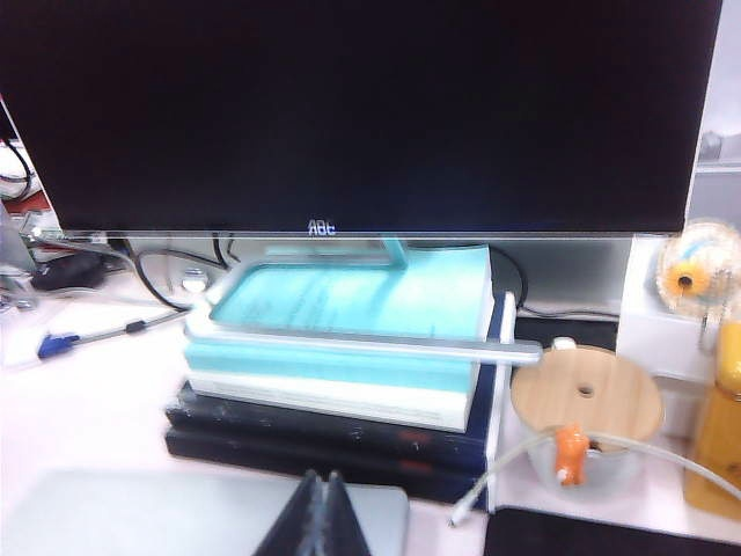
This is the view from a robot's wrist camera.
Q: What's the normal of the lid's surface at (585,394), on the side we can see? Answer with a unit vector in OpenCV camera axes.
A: (-0.14, -0.82, -0.56)
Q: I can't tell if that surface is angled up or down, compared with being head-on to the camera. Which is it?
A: up
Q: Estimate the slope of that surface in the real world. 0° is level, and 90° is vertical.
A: 2°
